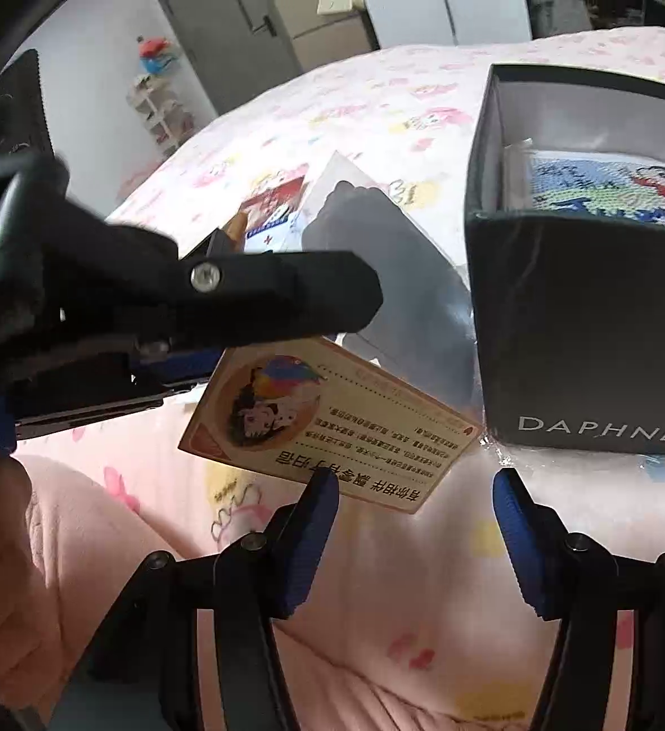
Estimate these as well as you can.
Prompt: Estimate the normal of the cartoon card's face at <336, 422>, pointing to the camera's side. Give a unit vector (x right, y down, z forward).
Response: [0.21, 0.46, -0.86]

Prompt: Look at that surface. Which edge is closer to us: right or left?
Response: left

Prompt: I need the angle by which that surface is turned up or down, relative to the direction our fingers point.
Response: 18 degrees down

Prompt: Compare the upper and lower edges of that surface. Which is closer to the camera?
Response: upper

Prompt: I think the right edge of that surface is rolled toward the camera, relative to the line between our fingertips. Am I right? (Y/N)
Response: N

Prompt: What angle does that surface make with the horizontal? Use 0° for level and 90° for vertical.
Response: 69 degrees

